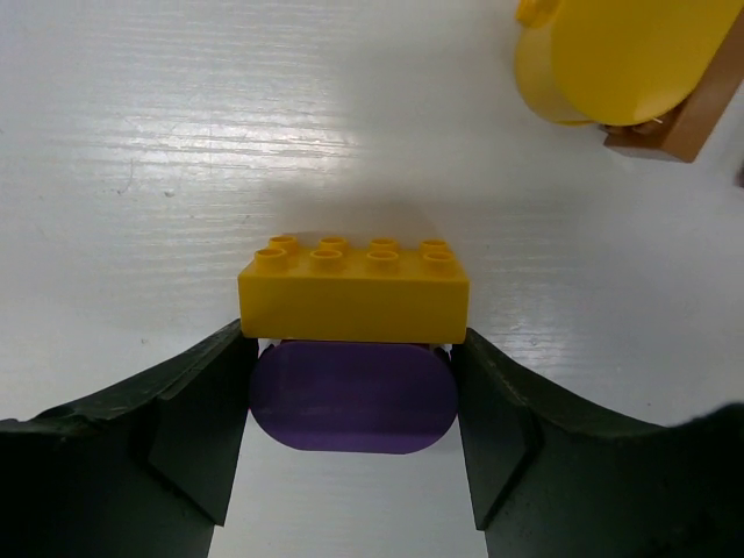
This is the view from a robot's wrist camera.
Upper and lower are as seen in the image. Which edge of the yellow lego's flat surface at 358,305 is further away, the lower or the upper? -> Lower.
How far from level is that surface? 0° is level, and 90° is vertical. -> 2 degrees.
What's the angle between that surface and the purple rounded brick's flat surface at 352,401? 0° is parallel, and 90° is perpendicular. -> 4 degrees.
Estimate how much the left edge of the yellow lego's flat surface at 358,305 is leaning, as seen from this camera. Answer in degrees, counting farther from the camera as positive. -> 5
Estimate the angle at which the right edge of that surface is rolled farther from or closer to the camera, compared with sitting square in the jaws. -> Closer by 2 degrees.
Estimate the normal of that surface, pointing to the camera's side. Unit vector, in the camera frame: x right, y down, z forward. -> x=-0.05, y=0.31, z=-0.95
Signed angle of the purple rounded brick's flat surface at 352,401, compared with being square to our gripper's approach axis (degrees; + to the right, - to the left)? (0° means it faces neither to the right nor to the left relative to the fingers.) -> -3
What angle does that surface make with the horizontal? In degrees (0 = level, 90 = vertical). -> 4 degrees.
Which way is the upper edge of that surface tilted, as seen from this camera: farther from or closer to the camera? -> Closer.
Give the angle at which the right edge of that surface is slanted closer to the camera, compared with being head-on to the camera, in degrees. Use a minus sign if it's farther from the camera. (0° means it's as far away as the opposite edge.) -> 6
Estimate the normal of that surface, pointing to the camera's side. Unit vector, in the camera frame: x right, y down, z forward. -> x=-0.05, y=0.25, z=-0.97
